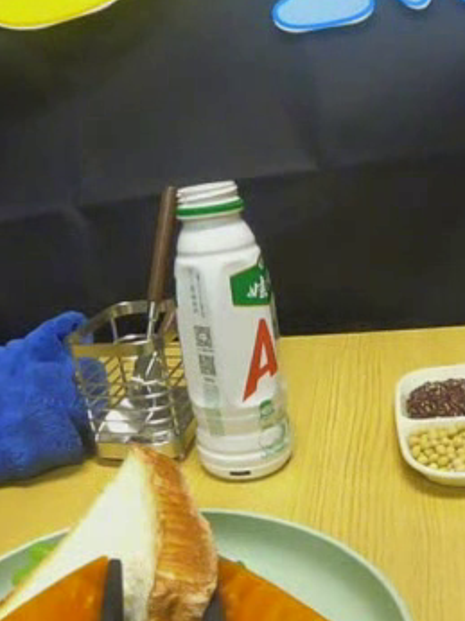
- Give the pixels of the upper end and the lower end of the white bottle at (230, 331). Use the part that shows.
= (204, 184) and (252, 479)
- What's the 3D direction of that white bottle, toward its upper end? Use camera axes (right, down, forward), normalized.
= [-0.14, -0.97, -0.19]
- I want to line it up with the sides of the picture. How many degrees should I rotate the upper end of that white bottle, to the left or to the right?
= Turn it 9 degrees to the right
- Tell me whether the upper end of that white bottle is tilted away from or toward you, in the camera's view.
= Toward me
